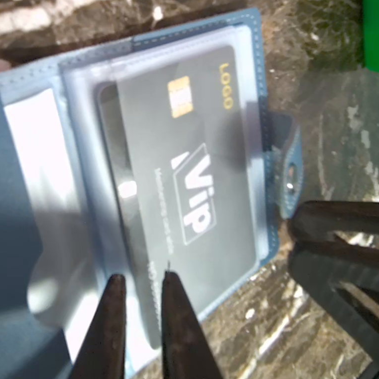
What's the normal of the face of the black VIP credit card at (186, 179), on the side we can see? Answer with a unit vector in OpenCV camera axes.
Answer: (0.66, 0.30, -0.69)
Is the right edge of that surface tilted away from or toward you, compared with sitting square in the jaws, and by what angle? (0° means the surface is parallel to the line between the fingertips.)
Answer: away by 33 degrees
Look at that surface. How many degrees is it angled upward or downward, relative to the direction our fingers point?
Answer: up by 19 degrees
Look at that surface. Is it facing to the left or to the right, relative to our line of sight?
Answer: right
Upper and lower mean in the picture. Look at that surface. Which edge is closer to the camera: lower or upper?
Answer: upper
